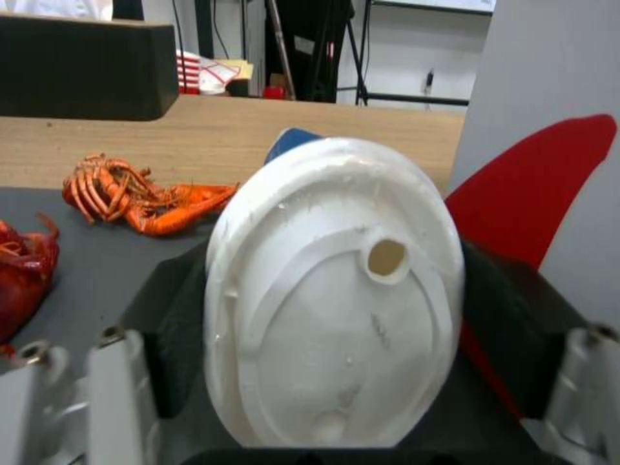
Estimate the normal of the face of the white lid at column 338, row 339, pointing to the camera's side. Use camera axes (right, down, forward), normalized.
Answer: x=0.16, y=0.34, z=-0.93
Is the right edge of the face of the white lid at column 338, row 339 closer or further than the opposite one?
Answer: Further
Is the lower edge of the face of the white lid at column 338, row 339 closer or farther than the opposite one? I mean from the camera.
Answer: Farther
